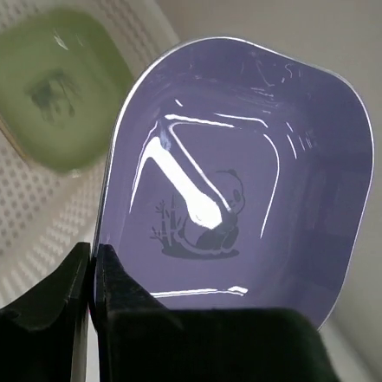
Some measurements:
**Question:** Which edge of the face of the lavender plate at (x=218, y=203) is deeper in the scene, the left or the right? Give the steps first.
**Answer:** Normal (right, down, forward): [0.45, 0.02, -0.89]
Result: right

